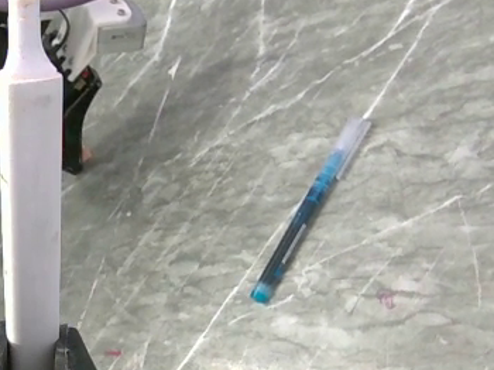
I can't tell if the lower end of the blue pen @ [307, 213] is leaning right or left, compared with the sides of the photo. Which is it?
Left.
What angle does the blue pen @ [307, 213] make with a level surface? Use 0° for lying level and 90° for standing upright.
0°.
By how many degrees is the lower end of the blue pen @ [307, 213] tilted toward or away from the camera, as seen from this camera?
19° toward.
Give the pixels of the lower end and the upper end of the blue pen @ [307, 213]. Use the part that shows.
[256, 301] and [362, 117]
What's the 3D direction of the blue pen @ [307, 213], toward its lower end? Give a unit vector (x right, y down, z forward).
(-0.46, 0.83, -0.32)
